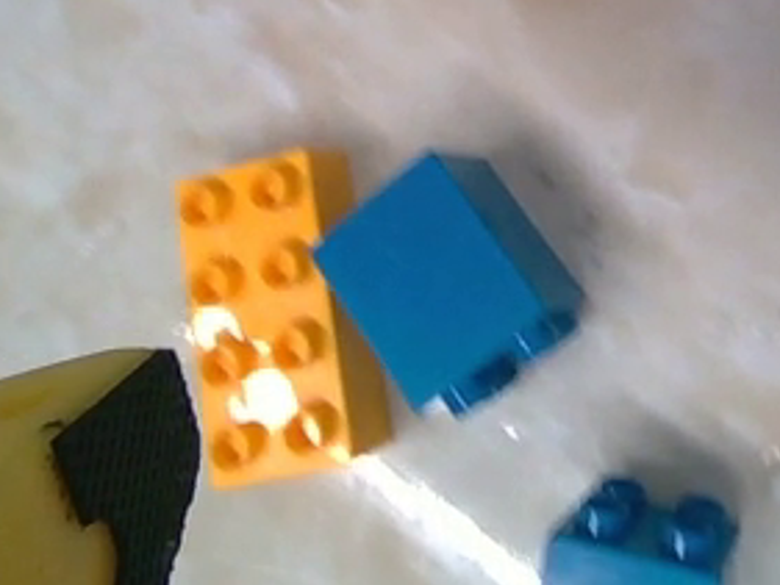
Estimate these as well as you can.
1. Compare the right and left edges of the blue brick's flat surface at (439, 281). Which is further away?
the left edge
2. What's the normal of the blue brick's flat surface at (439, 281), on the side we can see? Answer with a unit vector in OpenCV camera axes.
x=-0.40, y=0.05, z=-0.91
